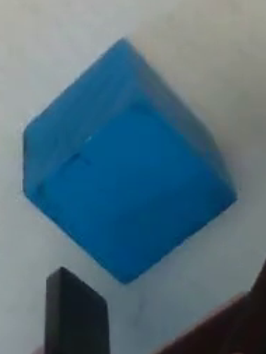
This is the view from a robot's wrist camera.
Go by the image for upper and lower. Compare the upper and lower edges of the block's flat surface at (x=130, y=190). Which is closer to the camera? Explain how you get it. Normal (right, down, forward): (0.10, 0.46, -0.88)
Result: The upper edge
